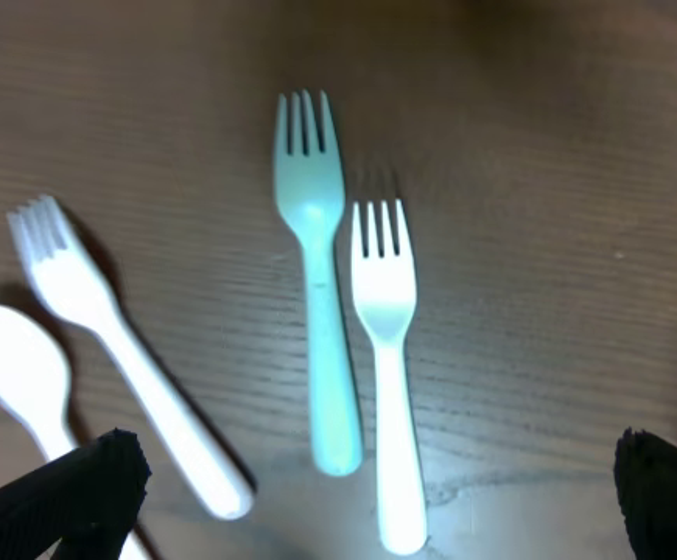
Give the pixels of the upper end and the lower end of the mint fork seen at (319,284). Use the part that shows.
(298,92) and (341,475)
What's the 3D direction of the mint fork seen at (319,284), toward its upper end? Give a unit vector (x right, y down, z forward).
(-0.10, -0.96, -0.26)
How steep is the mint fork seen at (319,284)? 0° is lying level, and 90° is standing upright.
3°
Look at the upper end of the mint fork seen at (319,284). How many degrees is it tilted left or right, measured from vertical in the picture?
6° left
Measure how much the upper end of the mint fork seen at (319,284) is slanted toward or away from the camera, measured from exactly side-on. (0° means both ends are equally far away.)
18° toward
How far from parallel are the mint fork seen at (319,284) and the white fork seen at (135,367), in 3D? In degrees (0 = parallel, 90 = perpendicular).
25°
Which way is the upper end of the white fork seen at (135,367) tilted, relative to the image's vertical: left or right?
left
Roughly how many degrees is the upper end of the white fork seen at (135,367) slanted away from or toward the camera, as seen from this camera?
7° toward
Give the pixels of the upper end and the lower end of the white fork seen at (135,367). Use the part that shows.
(18,207) and (244,514)
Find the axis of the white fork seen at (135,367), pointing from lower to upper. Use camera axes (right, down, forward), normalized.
(-0.50, -0.84, -0.18)
